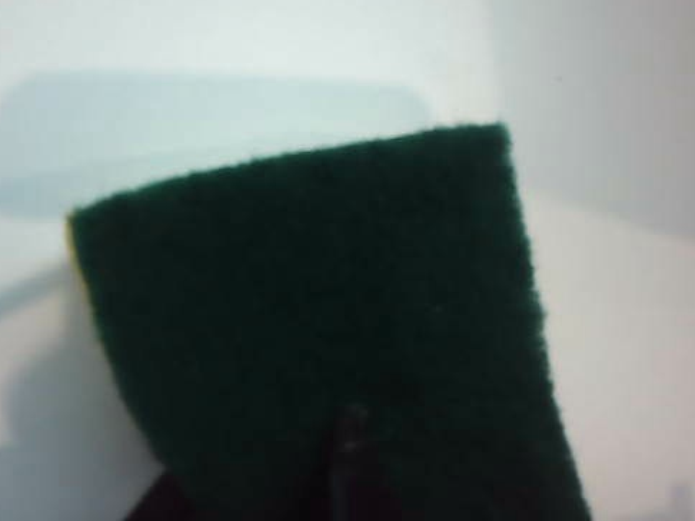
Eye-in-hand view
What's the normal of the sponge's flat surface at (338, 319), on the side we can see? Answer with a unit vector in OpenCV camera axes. [0.37, -0.02, -0.93]
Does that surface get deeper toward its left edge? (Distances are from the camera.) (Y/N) N
